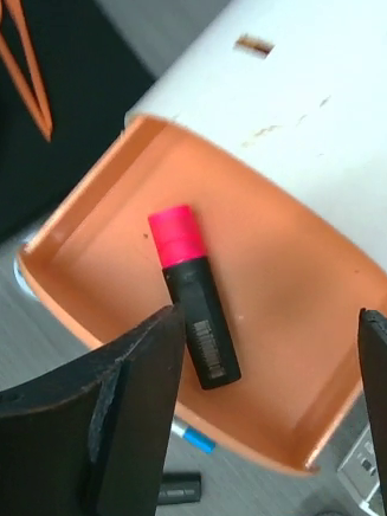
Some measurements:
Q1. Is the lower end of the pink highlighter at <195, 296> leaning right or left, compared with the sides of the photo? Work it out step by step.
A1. Ends: lower <223, 384>; upper <168, 209>
Result: right

